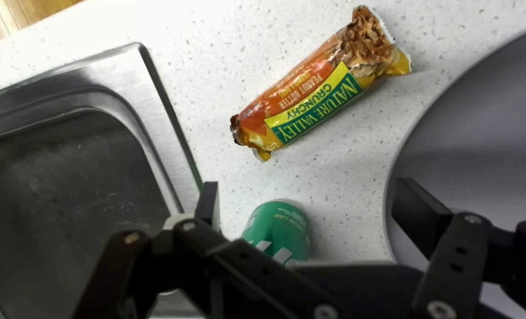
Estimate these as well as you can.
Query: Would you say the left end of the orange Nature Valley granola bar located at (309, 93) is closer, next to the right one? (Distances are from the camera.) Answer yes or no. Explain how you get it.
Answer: Ends: left (240, 147); right (390, 30)
Axis, right to left (right, down, forward): [-0.74, 0.54, 0.40]
Result: No.
